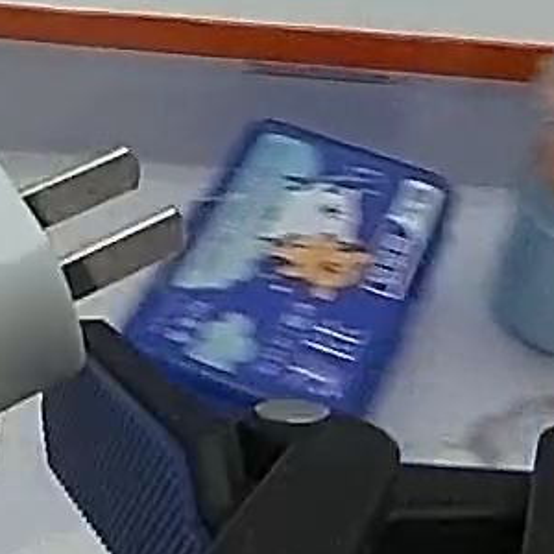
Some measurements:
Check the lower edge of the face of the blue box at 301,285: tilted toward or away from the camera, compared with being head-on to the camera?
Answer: toward the camera
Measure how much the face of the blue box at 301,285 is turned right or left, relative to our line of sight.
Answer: 11° right
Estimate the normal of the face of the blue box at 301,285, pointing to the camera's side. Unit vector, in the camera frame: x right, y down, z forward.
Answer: x=0.13, y=-0.68, z=-0.72
